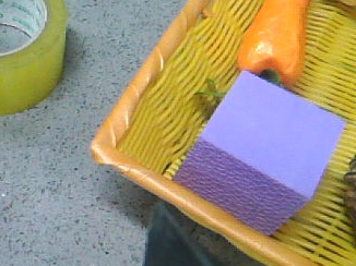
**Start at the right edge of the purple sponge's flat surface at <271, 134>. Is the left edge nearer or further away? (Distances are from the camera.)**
Nearer.

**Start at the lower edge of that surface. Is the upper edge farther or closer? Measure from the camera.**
Farther.

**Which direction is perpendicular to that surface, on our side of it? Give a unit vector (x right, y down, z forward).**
[0.30, -0.54, -0.79]

